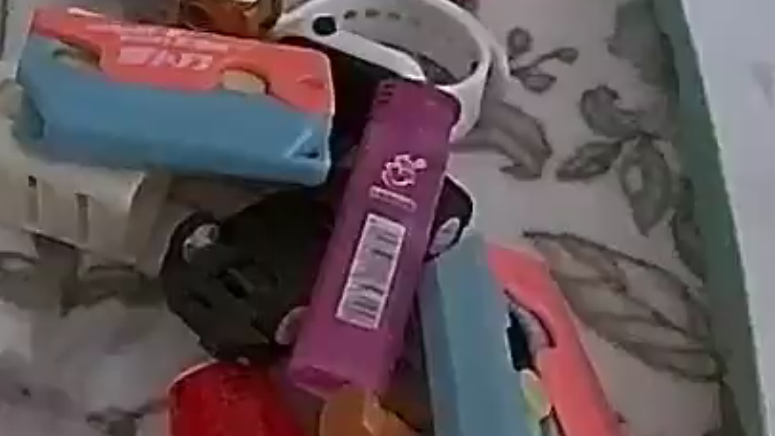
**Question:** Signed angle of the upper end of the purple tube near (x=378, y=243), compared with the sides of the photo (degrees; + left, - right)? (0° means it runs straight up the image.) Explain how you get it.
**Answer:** Ends: upper (x=422, y=83); lower (x=330, y=401)
Result: -16

